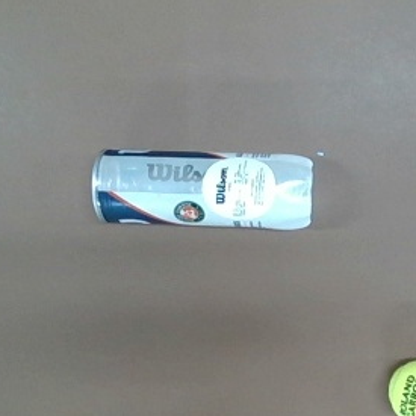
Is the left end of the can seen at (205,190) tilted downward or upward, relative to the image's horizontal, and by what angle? upward by 1 deg
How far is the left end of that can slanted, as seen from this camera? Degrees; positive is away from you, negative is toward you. 11
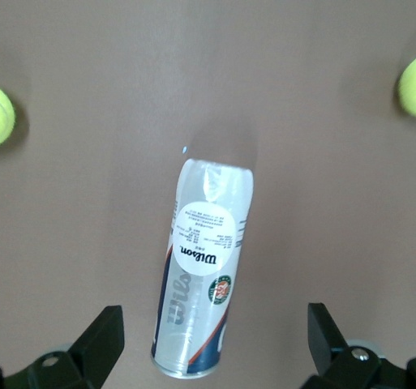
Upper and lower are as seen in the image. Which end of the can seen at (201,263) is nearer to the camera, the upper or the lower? the upper end
